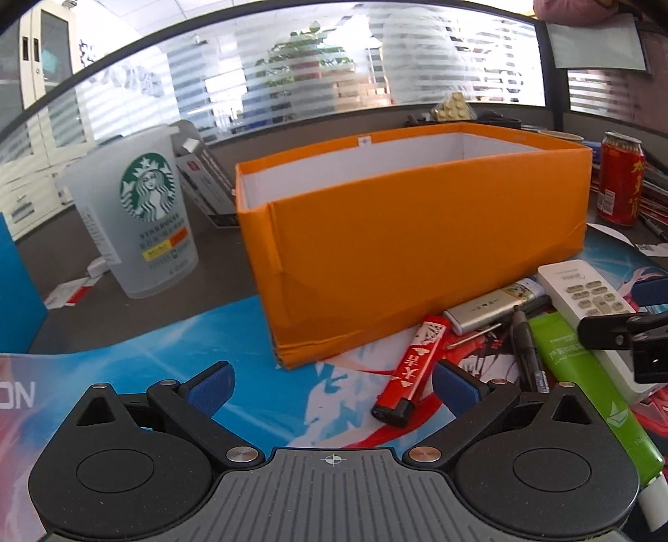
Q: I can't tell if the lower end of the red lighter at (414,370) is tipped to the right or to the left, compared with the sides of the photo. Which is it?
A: left
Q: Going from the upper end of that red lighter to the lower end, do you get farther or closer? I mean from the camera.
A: closer
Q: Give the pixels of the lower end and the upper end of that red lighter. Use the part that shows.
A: (386,424) and (440,315)
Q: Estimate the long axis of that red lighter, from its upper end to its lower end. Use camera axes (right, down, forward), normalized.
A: [-0.52, 0.51, -0.69]
